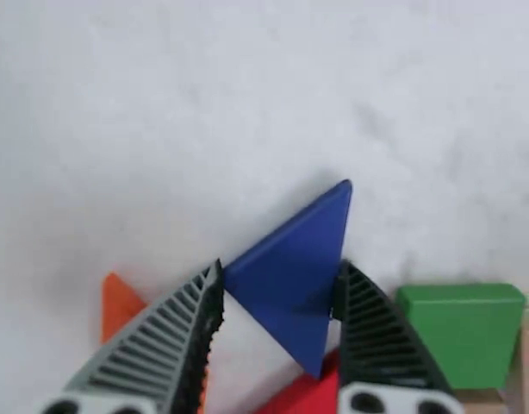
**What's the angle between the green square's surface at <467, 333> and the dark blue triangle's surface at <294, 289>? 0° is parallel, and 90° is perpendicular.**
2°

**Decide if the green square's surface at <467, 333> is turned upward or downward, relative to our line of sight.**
downward

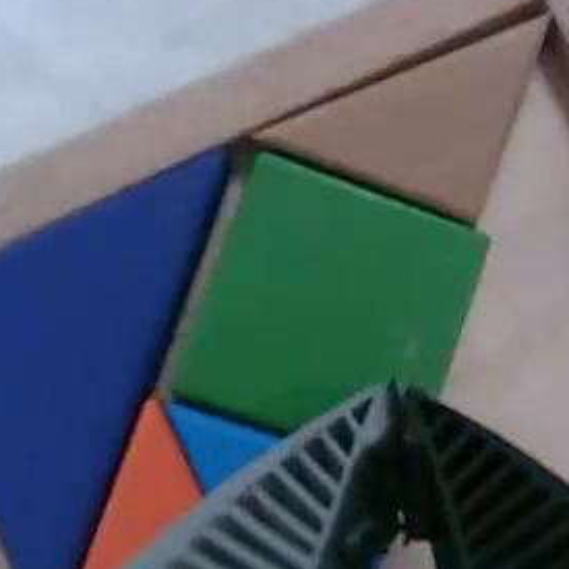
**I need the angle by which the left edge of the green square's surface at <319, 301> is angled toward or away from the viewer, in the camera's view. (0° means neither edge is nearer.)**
away from the viewer by 3°

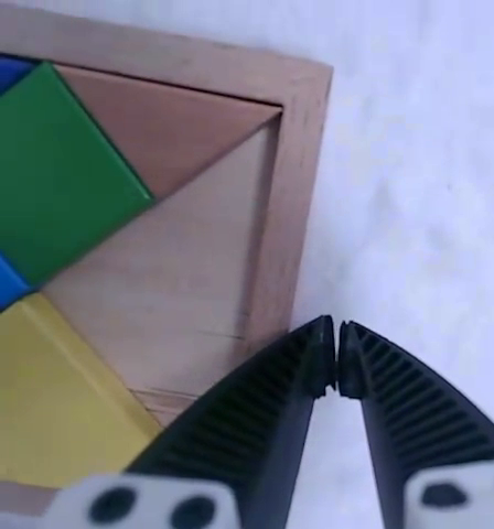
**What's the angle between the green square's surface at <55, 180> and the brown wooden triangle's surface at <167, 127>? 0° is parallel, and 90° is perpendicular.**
2°

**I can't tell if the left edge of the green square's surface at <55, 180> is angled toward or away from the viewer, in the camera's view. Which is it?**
away from the viewer

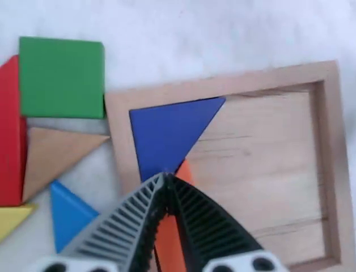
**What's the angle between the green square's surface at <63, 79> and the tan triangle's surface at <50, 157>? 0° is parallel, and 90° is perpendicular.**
3°

